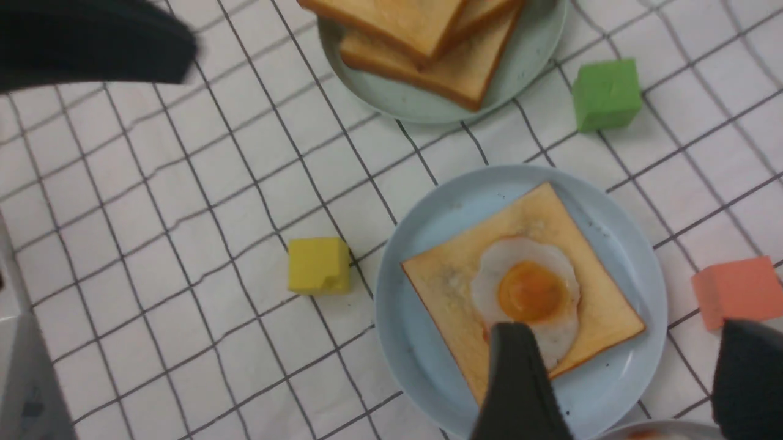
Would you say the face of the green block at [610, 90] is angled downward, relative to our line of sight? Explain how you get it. Normal (right, down, forward): (-0.14, -0.22, -0.96)
Result: no
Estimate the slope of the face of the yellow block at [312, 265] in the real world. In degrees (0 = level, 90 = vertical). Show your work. Normal (right, down, forward): (-0.12, -0.22, -0.97)
Up: (-0.18, -0.27, -0.95)
Result: 5°
